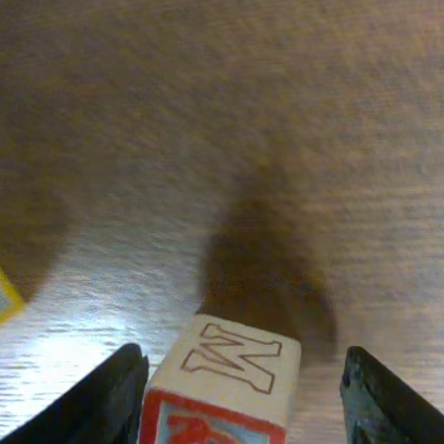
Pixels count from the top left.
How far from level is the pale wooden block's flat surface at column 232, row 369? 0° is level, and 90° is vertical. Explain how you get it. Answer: Normal (right, down, forward): (0.17, -0.89, -0.42)
Up: (-0.27, 0.26, -0.93)
Result: 84°
